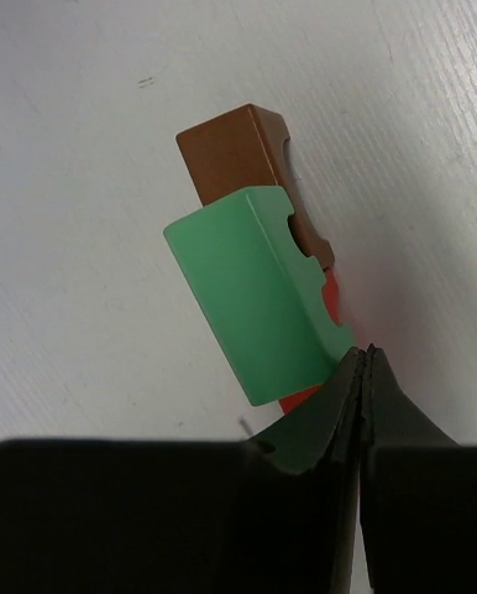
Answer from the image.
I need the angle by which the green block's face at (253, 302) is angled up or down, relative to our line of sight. 14° down
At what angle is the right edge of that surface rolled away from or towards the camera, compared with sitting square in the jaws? 6° towards
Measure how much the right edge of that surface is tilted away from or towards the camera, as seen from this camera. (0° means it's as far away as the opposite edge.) 22° towards
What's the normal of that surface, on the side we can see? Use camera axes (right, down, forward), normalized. (-0.39, 0.22, -0.90)
